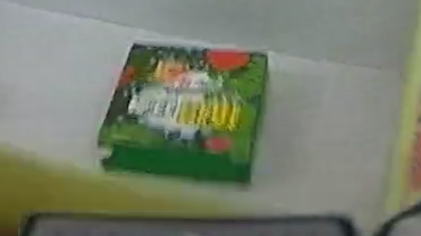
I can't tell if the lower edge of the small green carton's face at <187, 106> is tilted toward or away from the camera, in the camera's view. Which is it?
Toward.
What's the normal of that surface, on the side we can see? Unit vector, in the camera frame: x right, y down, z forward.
x=-0.05, y=-0.65, z=-0.76
